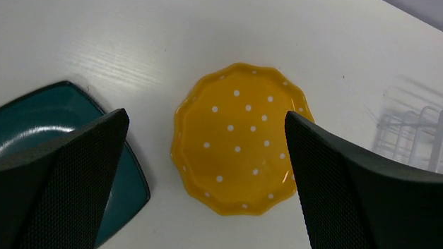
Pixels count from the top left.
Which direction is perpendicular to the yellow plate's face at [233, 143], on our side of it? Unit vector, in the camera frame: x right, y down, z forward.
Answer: [0.25, 0.12, -0.96]
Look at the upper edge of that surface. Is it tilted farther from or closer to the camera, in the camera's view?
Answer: closer to the camera
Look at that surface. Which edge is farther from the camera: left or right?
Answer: the right edge
